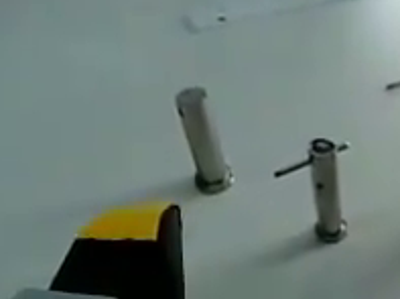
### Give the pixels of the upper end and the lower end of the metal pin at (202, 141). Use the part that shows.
(187, 89) and (219, 192)

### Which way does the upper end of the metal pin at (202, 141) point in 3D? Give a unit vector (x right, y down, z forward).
(-0.24, -0.78, -0.58)

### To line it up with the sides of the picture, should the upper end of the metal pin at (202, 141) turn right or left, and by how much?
turn it right by 17 degrees

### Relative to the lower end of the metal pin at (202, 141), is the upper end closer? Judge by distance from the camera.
yes

